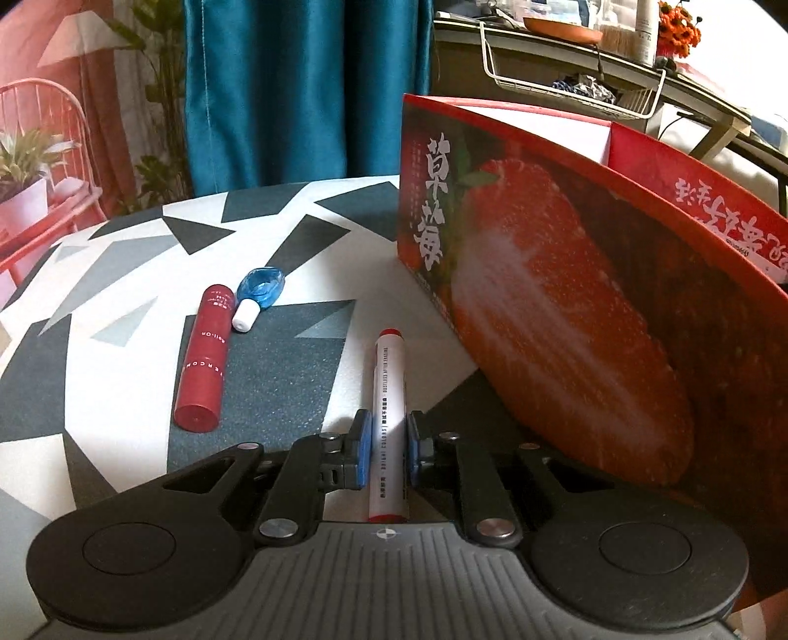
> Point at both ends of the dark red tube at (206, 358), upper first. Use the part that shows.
(223, 285) and (194, 432)
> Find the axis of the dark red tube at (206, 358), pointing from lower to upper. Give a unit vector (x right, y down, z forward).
x=-0.22, y=-0.63, z=0.75
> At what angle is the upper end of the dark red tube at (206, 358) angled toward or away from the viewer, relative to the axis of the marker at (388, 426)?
0 deg
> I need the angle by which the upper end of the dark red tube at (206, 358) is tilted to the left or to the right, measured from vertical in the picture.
11 deg right
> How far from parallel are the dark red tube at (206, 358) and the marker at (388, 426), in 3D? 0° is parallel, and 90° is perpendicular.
15 deg
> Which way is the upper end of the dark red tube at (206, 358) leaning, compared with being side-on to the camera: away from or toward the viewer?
away
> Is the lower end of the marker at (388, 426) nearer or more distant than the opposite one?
nearer
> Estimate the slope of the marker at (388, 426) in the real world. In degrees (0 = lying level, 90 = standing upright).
8 deg
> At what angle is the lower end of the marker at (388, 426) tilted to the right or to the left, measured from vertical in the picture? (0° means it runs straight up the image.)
0 deg
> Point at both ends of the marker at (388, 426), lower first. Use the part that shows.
(388, 523) and (389, 328)
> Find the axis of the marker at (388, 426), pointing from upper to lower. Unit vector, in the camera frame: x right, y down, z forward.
x=0.01, y=0.53, z=-0.85
